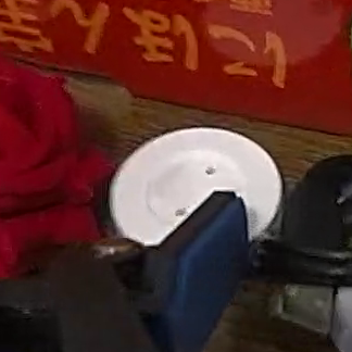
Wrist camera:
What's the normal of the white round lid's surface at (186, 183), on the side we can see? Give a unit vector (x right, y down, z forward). (-0.13, -0.63, -0.77)
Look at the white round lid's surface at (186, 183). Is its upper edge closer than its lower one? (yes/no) no
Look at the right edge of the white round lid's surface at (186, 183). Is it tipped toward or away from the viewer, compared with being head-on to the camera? toward
